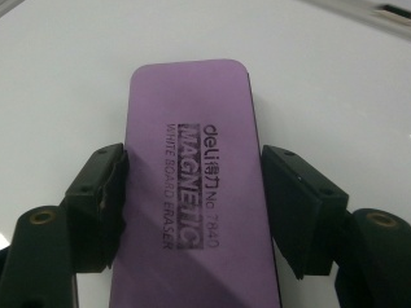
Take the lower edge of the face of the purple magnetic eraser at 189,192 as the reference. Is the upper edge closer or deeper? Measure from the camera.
Deeper
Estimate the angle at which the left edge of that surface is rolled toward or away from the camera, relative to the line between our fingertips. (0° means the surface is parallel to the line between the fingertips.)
7 degrees away
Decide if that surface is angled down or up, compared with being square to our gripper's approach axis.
Up
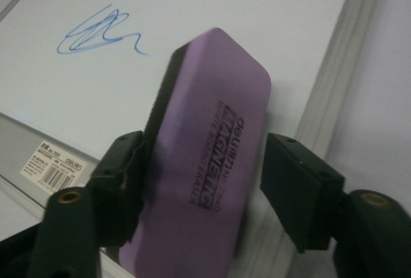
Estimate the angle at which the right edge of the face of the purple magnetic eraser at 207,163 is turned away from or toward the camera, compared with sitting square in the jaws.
34 degrees away
